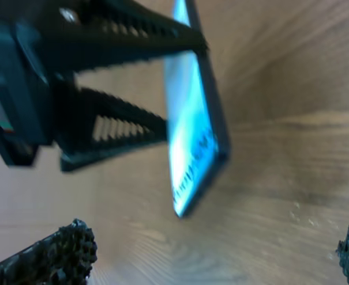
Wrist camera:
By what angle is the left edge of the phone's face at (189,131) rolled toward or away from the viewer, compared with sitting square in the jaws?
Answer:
66 deg away
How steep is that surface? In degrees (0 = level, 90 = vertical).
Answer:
15 deg
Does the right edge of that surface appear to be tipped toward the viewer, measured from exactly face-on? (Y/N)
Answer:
Y
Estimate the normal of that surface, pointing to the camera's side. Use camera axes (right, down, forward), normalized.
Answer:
[-0.97, -0.07, -0.23]
